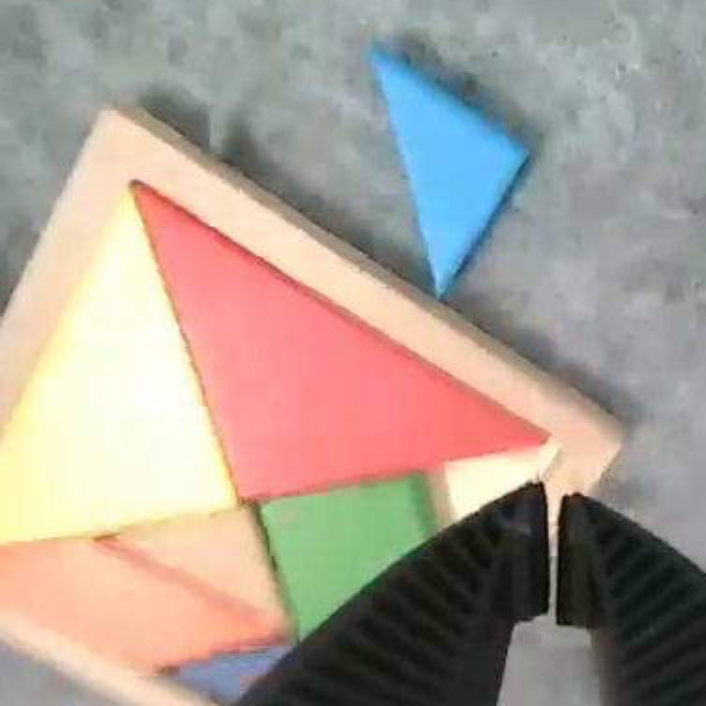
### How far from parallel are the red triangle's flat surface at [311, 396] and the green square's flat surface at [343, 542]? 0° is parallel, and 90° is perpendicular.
5°

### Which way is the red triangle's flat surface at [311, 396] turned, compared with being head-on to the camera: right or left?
Left

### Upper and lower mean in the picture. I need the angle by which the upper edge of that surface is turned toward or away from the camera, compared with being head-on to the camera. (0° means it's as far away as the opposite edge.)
14° toward the camera

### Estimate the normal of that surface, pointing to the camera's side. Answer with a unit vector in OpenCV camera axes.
(-0.27, 0.18, -0.94)

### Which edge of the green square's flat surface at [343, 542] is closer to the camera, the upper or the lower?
The upper edge

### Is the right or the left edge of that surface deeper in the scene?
The left edge

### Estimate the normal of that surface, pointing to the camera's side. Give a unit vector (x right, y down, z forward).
(-0.23, 0.26, -0.94)

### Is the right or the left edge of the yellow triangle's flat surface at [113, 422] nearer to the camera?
The right edge

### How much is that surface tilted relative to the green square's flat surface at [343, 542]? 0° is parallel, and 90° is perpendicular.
5°

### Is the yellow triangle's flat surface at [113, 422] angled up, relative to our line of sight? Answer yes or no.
No

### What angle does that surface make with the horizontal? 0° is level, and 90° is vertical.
7°

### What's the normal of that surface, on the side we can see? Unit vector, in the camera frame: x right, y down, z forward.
(-0.27, 0.18, -0.95)

